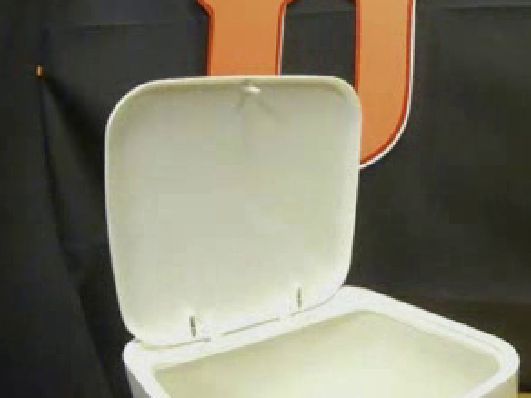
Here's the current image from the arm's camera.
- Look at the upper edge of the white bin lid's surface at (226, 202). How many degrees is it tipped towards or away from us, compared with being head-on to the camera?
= Towards by 19 degrees
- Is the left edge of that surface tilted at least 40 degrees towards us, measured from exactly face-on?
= No
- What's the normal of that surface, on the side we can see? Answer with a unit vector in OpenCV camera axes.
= [0.54, 0.28, -0.80]
